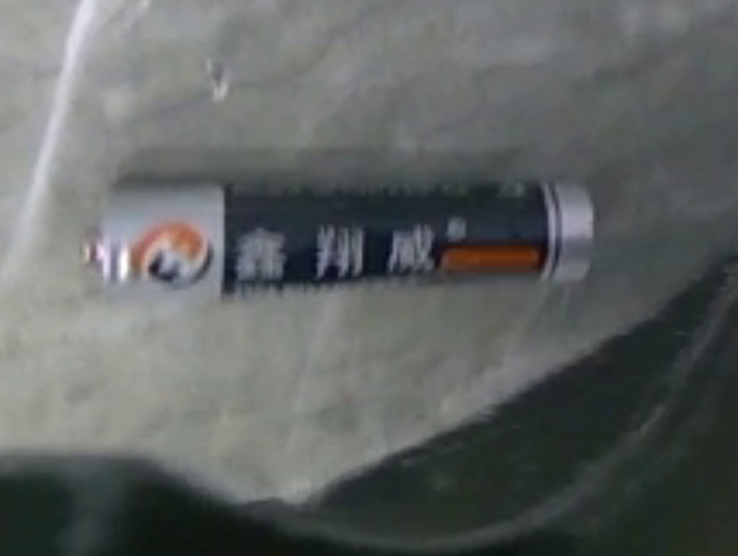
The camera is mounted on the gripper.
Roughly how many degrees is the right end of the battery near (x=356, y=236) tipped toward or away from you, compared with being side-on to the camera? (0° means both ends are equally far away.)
away from me by 8 deg
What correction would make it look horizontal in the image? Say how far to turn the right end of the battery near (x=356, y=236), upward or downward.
turn it downward by 1 deg
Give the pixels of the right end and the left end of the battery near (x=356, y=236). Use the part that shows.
(x=591, y=231) and (x=88, y=243)
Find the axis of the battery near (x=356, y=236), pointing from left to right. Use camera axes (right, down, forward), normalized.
[0.99, -0.01, 0.14]
